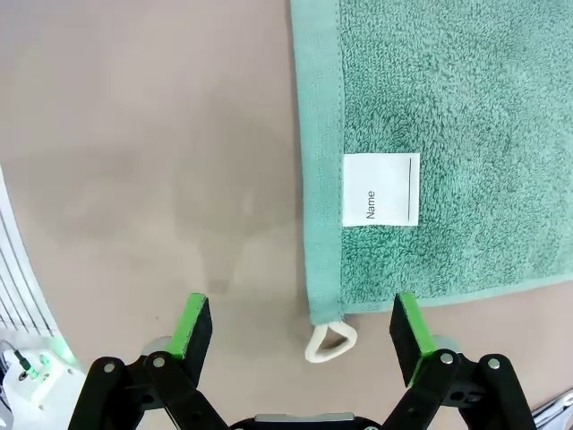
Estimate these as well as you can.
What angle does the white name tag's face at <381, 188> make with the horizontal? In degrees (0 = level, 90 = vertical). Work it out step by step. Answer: Normal (right, down, forward): x=-0.02, y=0.37, z=-0.93
Up: x=-0.01, y=0.37, z=-0.93
Result: 0 deg.
